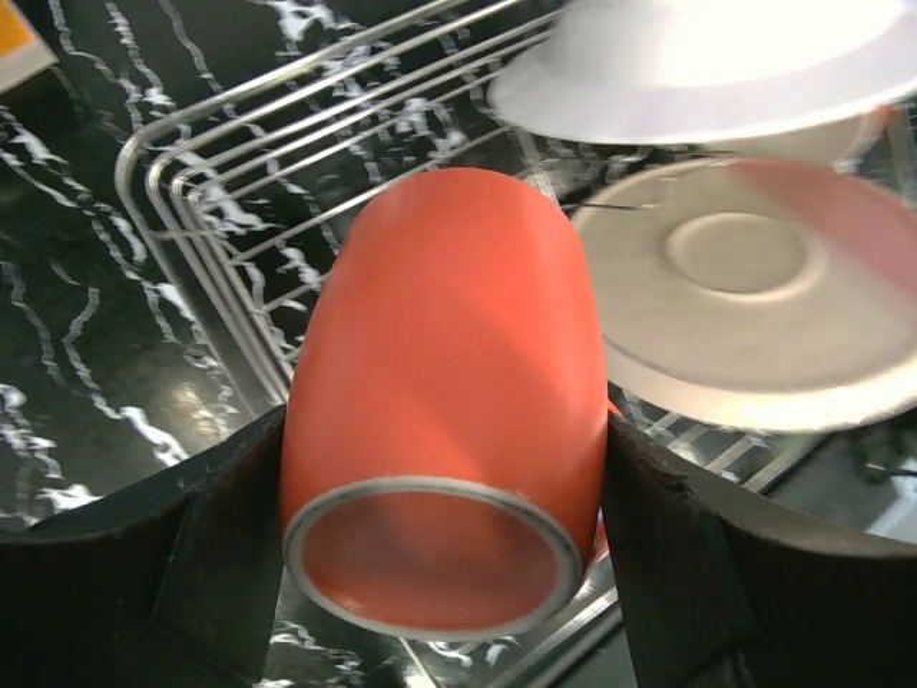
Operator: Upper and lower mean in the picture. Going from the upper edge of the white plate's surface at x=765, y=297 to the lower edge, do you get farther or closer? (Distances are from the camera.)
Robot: Closer.
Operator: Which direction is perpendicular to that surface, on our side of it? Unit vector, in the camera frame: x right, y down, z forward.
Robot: [-0.18, -0.67, -0.72]
